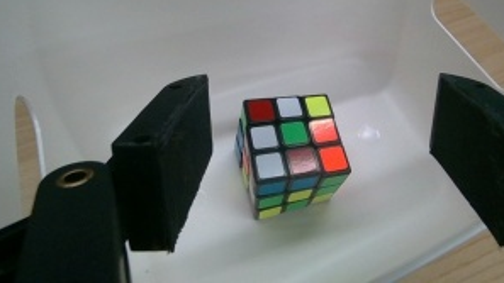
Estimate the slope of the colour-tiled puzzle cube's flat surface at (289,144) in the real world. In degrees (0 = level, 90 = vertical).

2°.

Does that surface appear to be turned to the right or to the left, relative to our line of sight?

To the right.

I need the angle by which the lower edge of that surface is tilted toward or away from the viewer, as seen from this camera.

27° toward the viewer.

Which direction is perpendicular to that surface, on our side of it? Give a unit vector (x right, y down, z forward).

x=0.07, y=-0.45, z=-0.89

